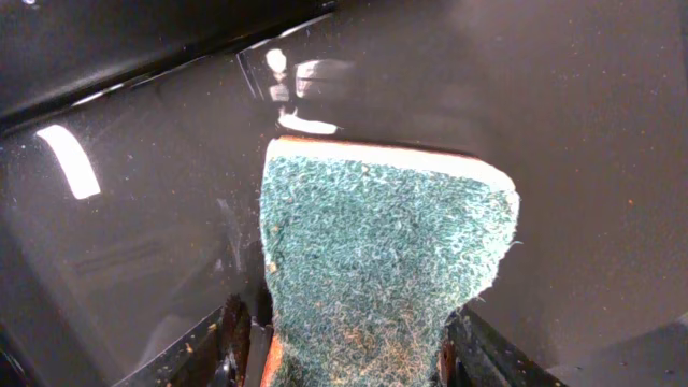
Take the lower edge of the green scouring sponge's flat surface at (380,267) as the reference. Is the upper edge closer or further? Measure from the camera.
closer
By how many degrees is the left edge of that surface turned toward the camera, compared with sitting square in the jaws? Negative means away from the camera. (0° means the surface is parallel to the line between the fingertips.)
-2
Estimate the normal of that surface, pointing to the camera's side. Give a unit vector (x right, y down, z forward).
(-0.04, 0.21, -0.98)
